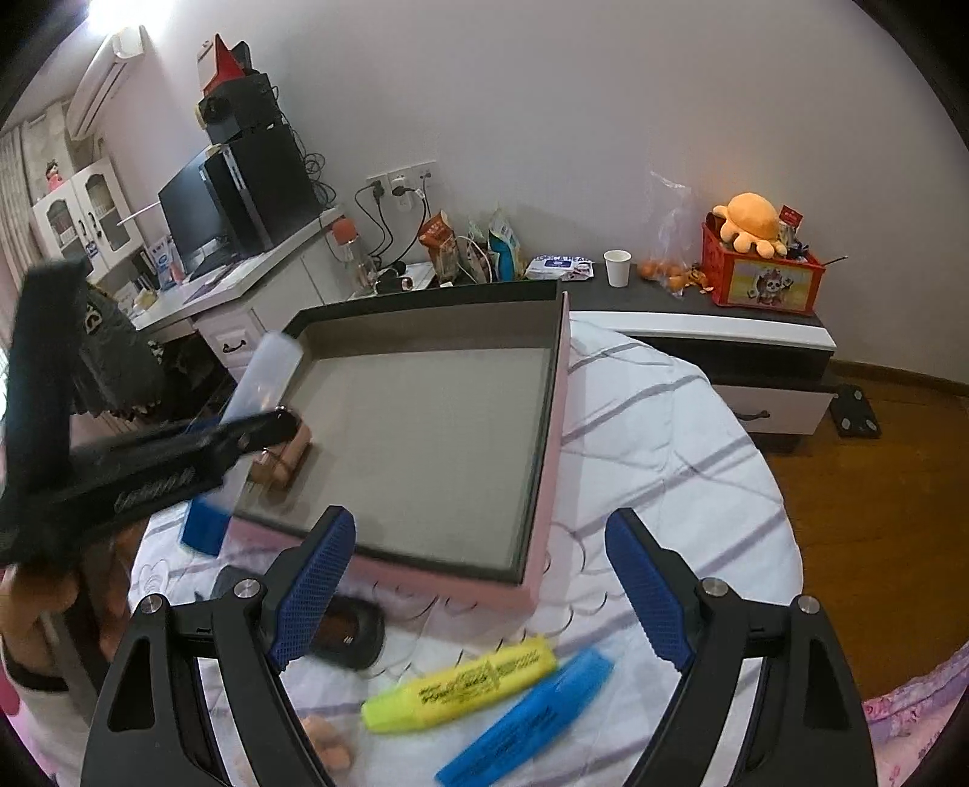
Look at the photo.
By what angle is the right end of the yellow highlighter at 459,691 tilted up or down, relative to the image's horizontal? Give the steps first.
Ends: right 552,651; left 363,719
Result: 20° up
